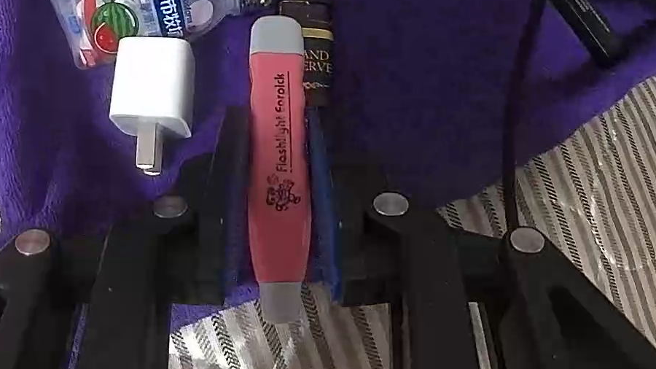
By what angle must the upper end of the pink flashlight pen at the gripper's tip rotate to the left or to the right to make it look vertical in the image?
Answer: 0°
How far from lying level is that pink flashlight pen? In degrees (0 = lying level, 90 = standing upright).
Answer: 1°
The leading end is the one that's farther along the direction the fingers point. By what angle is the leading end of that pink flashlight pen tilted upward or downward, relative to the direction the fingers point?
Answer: 45° upward
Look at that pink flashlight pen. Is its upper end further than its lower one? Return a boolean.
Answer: true
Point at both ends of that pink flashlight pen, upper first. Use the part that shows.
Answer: x=278, y=16 and x=280, y=323
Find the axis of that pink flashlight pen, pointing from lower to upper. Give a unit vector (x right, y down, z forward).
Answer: [-0.04, -0.99, 0.12]
